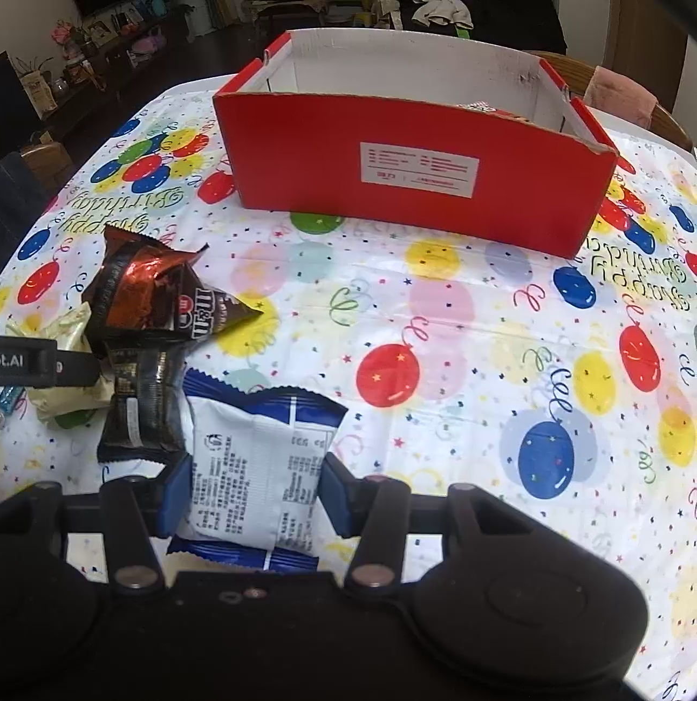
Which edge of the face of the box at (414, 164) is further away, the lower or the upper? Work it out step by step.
Normal (right, down, forward): [-0.20, 0.86, -0.46]
Result: lower
